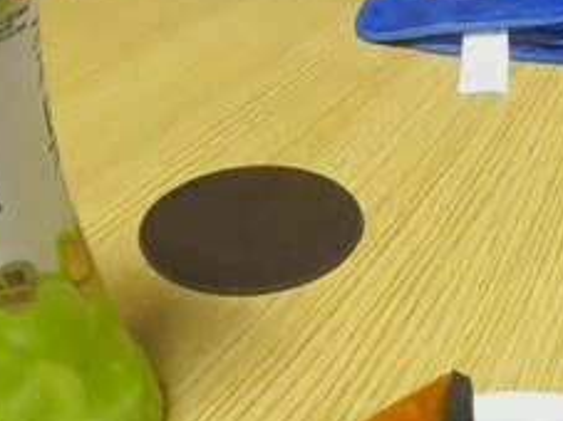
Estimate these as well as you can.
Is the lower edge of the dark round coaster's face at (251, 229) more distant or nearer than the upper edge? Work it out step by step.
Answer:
Normal (right, down, forward): x=-0.13, y=-0.80, z=-0.59
Result: nearer
